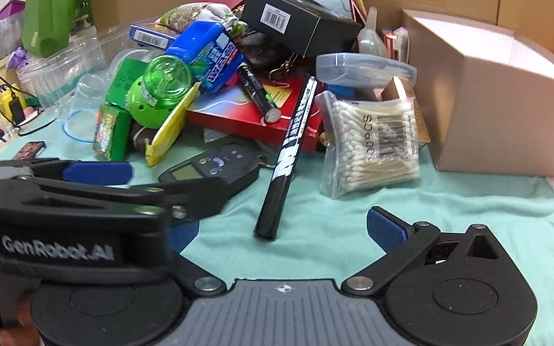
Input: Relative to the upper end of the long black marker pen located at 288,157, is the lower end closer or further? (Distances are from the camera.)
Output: closer
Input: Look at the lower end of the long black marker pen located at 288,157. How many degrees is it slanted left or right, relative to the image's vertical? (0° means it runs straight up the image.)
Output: 17 degrees left
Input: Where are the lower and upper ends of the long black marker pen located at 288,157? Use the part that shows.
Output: 263,237 and 312,76
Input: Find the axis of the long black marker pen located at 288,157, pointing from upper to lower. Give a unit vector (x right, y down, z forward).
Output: x=-0.28, y=0.90, z=-0.34
